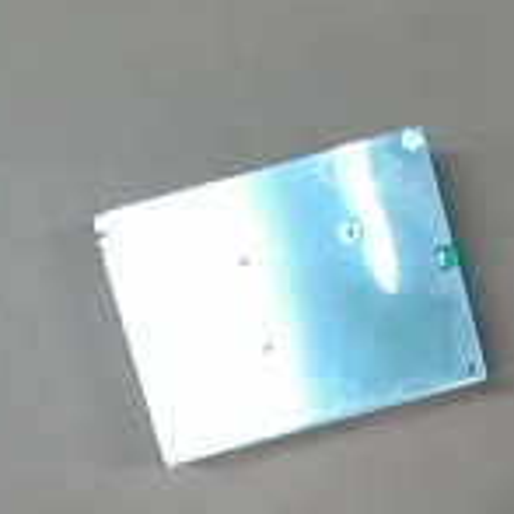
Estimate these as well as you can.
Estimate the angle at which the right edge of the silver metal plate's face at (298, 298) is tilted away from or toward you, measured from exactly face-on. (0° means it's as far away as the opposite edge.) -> Toward by 3°
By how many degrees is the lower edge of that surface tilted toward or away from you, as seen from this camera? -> Toward by 4°
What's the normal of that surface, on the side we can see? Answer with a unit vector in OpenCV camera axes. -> x=-0.09, y=-0.10, z=-0.99
